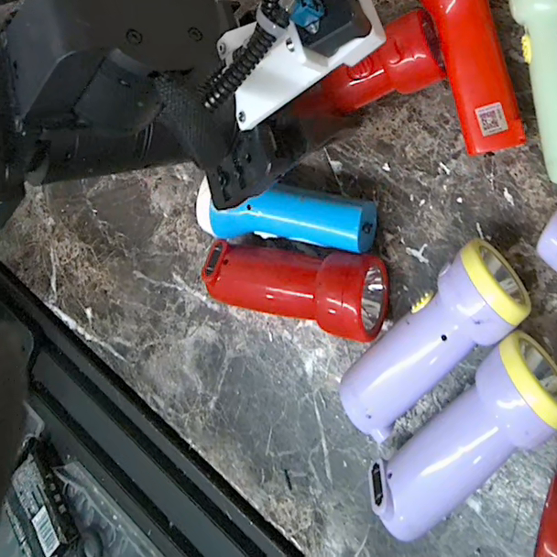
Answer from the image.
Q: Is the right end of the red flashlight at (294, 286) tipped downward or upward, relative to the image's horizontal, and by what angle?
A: downward by 11°
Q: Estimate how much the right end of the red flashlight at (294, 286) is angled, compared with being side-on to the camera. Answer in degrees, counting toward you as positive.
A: 30
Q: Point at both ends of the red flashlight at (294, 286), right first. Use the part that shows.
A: (387, 305) and (202, 268)
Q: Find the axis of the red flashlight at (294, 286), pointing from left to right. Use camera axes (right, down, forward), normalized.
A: x=0.84, y=0.15, z=-0.52
